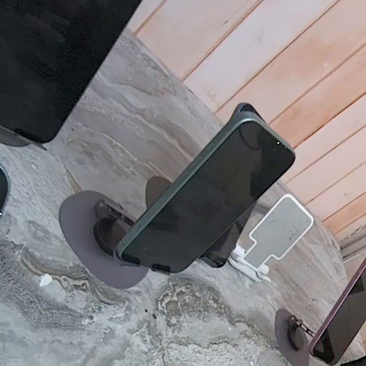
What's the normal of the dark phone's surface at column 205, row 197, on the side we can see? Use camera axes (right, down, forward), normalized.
[0.34, 0.70, -0.62]
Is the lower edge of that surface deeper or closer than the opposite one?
Deeper.
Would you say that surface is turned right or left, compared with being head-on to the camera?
Right.
